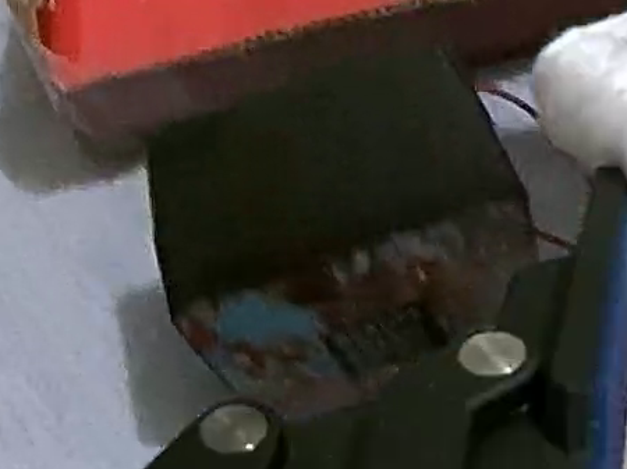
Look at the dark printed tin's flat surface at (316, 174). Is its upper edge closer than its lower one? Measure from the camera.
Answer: no
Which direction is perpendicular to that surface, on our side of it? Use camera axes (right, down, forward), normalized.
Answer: (-0.25, -0.53, -0.81)
